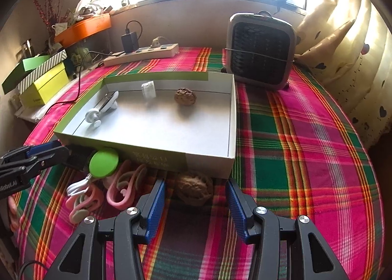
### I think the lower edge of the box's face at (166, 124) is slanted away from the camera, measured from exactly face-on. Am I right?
nope

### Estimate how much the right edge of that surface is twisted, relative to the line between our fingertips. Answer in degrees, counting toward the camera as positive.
3

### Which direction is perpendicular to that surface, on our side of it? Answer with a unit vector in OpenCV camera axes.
(-0.04, -0.64, -0.77)

